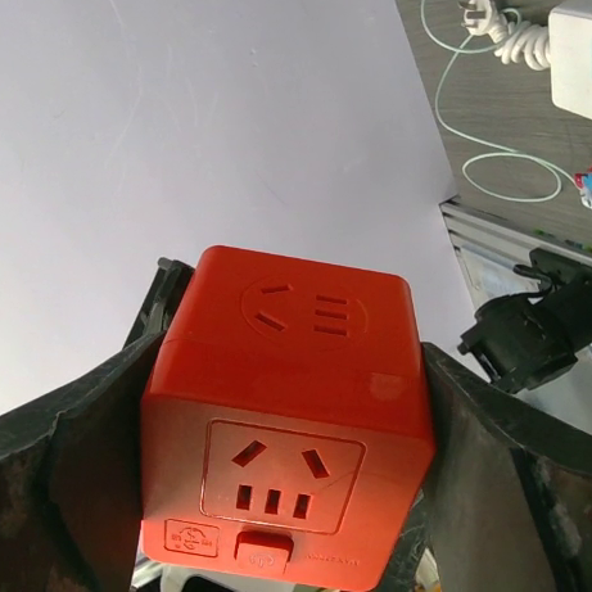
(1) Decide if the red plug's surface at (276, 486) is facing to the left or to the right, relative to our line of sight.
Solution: Left
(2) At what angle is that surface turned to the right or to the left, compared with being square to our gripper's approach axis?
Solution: 4° left
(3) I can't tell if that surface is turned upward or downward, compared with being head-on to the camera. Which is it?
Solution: Down
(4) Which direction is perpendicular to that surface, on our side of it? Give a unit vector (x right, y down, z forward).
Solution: (-0.07, 0.52, -0.85)
